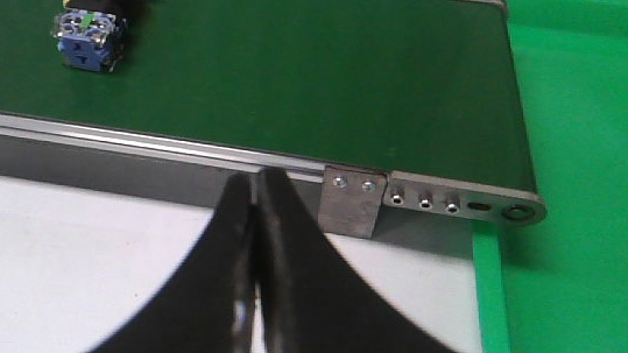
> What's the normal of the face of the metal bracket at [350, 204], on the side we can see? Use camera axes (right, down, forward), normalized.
(-0.11, 0.84, -0.53)
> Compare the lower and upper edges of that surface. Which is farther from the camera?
The lower edge.
